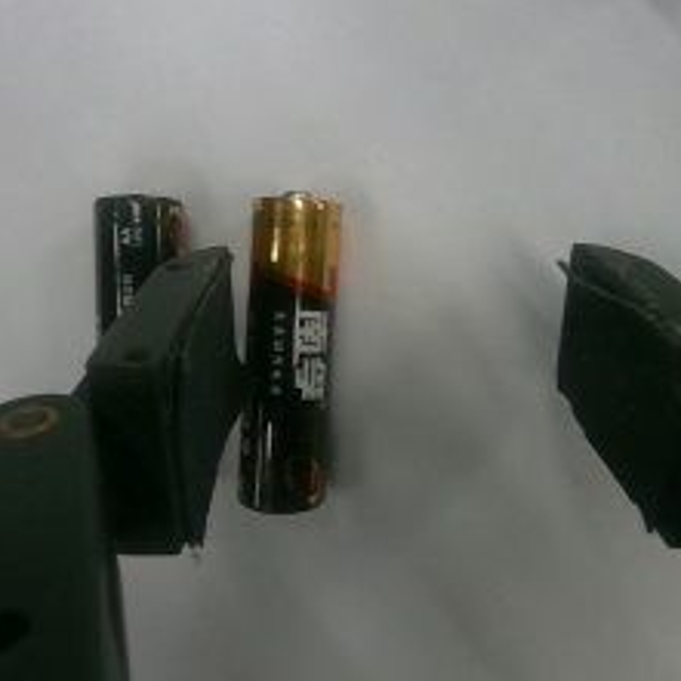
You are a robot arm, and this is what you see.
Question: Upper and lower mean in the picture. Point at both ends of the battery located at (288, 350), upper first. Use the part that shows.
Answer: (299, 192) and (277, 513)

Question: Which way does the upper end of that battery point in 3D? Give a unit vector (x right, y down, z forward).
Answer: [0.07, -0.99, -0.09]

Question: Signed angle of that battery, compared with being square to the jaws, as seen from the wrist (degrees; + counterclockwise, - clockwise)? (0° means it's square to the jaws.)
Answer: -4

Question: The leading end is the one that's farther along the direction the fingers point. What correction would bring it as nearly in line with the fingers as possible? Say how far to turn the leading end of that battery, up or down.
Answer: Turn it 74 degrees down

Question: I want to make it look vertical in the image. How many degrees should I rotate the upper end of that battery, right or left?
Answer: Turn it 4 degrees left

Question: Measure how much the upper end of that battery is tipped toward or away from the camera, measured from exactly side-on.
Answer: 6 degrees toward the camera

